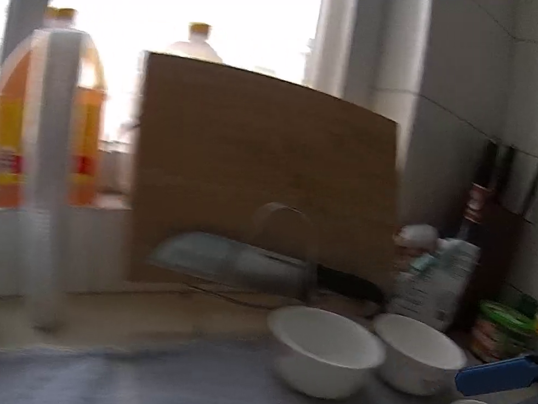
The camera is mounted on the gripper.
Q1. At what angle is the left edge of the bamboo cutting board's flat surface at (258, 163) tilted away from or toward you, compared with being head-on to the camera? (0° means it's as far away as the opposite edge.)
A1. 28 deg toward.

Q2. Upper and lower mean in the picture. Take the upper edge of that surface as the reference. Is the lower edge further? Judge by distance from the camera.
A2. Nope.

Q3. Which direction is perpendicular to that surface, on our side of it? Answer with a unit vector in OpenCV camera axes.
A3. (0.48, -0.09, -0.87)

